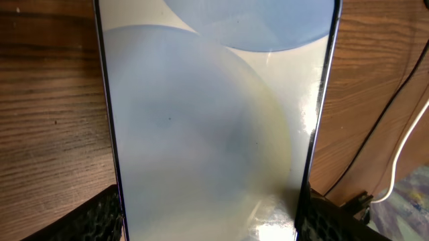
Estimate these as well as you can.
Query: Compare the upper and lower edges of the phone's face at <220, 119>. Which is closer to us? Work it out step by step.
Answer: Normal (right, down, forward): (0.00, 0.34, -0.94)
Result: The upper edge
